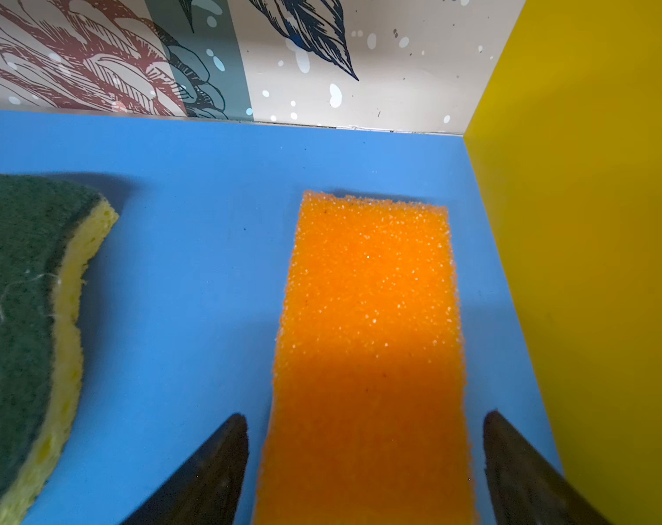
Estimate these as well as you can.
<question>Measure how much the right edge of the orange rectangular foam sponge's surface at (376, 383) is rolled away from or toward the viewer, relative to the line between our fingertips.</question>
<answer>Away by 7°</answer>
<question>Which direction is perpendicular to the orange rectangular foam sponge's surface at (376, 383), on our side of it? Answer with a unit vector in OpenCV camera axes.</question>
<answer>(0.02, -0.46, -0.89)</answer>
